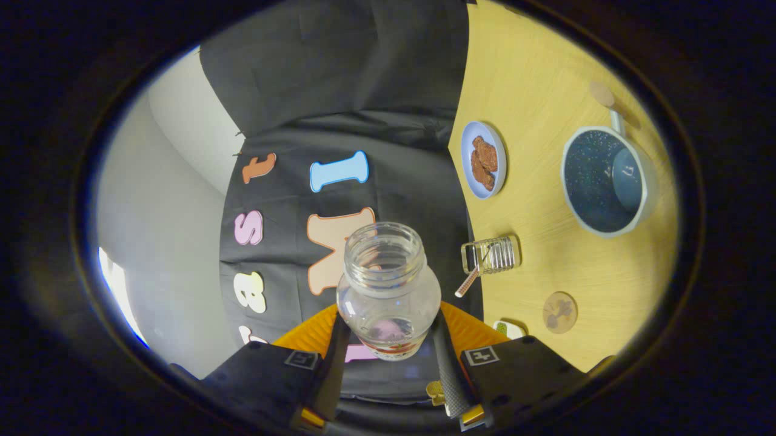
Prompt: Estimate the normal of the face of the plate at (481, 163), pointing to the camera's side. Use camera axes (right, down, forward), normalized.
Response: [-1.00, 0.07, 0.04]

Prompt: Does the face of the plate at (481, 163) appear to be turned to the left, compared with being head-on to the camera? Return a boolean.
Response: true

